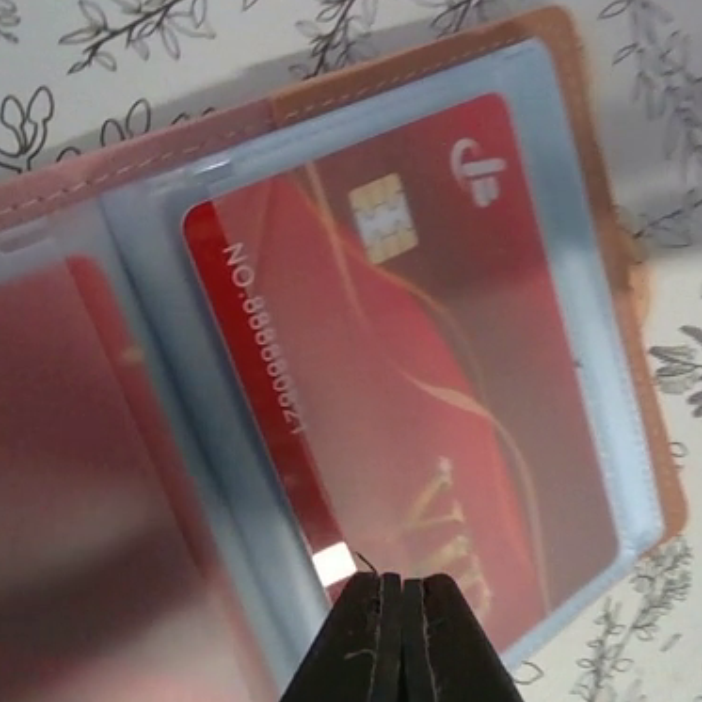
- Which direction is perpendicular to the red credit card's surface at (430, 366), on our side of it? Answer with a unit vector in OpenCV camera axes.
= (0.52, 0.13, -0.85)
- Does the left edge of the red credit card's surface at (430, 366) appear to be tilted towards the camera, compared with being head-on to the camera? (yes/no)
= yes
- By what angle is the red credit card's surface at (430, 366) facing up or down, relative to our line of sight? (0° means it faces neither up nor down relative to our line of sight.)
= down by 10°
